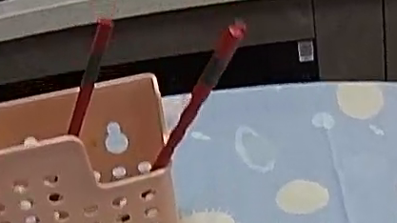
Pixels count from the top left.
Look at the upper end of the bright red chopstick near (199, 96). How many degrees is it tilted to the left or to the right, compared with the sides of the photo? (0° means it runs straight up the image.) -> to the right by 30°
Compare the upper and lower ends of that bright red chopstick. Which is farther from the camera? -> the lower end
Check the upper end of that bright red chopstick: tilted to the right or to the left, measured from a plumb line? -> to the right
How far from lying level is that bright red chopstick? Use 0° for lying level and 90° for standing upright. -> 56°
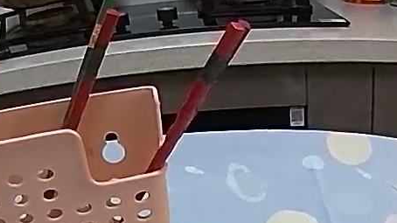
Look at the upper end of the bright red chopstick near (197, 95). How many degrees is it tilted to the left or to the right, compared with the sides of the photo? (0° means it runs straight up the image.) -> to the right by 31°
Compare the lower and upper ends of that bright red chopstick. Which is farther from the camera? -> the lower end
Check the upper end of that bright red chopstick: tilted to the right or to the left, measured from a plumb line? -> to the right
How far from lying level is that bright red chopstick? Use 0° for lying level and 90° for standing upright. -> 56°
